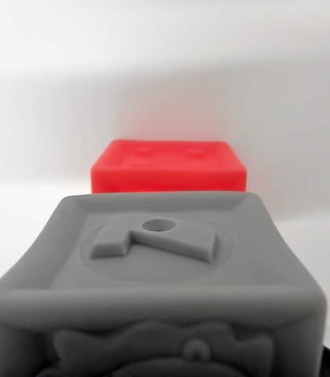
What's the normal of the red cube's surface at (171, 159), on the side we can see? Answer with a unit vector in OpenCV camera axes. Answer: (0.01, -0.95, -0.31)
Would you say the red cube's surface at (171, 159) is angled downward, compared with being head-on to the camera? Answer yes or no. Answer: no
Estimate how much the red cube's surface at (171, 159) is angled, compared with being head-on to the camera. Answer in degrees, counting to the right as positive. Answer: 4
